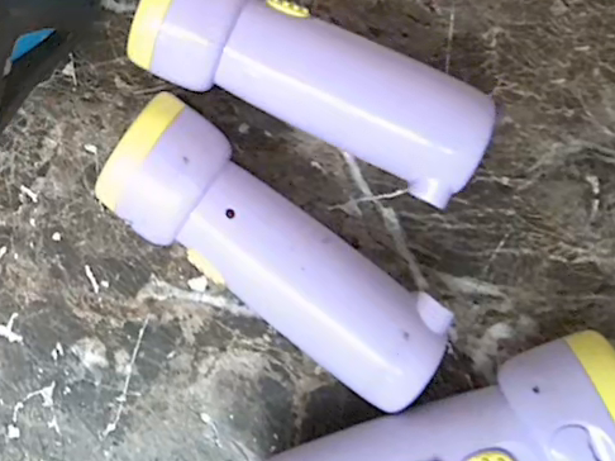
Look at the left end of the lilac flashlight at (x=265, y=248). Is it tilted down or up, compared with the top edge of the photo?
up
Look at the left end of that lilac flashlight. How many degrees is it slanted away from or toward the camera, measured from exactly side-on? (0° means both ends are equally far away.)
toward by 6 deg
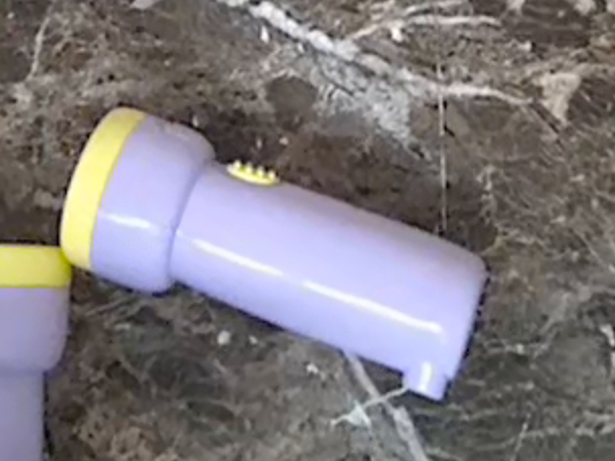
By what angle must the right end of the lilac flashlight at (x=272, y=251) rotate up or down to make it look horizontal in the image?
turn it up by 21 deg
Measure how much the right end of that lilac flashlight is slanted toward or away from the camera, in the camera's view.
toward by 7 deg
